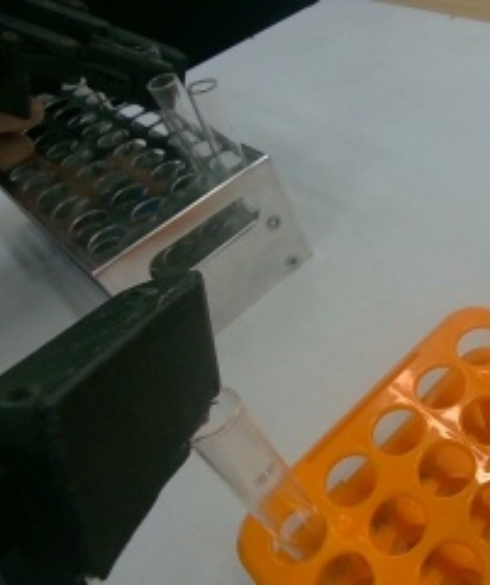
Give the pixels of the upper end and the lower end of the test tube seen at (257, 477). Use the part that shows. (199, 404) and (315, 551)
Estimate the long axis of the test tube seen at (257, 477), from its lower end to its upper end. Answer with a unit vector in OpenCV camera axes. [-0.36, -0.71, -0.61]
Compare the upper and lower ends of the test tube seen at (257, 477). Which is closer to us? upper
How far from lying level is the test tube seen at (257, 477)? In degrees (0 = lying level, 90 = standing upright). 86 deg
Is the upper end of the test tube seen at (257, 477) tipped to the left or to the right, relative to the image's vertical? left
